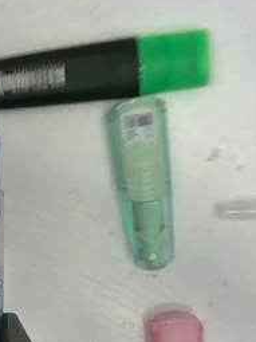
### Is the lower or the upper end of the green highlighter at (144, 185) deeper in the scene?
lower

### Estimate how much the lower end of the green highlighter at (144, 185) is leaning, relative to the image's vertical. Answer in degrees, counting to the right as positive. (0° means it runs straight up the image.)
7

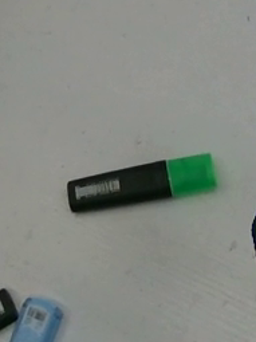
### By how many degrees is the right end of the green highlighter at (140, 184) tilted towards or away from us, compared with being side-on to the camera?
towards by 5°

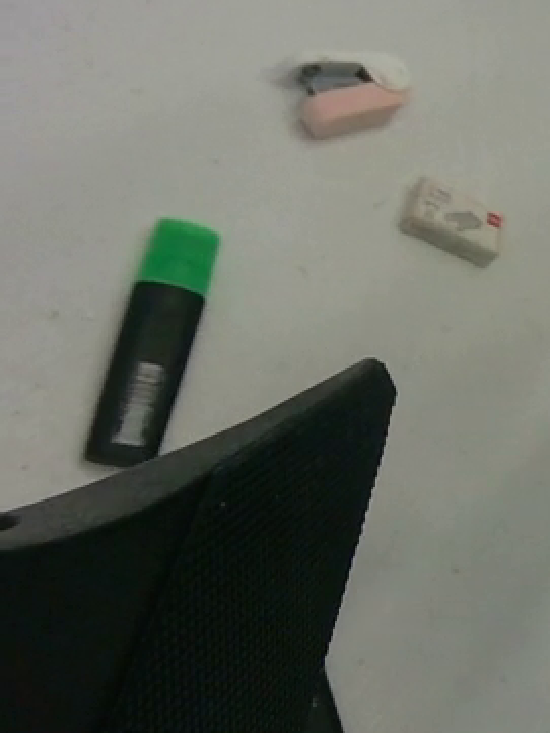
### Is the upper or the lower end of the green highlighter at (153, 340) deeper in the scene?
upper

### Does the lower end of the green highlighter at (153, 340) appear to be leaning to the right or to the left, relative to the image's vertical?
left

